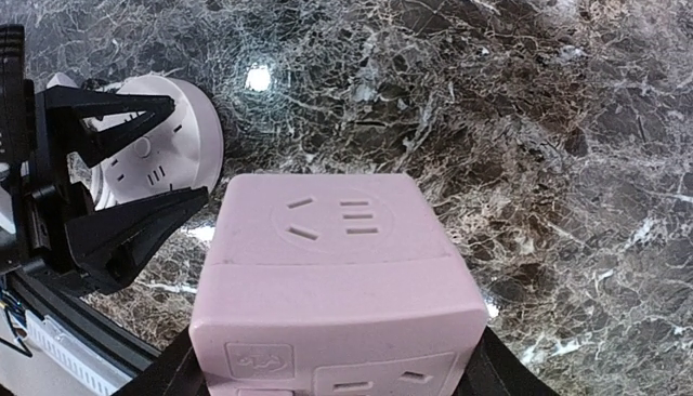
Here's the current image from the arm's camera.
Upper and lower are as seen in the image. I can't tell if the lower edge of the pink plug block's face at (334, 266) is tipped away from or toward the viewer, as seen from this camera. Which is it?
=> Toward.
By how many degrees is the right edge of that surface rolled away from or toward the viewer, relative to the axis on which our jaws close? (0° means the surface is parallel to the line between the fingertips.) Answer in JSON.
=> {"direction": "away", "degrees": 3}
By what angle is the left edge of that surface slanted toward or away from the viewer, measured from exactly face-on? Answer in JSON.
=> {"direction": "toward", "degrees": 4}
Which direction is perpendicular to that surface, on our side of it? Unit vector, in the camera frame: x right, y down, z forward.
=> (0.06, -0.84, -0.54)
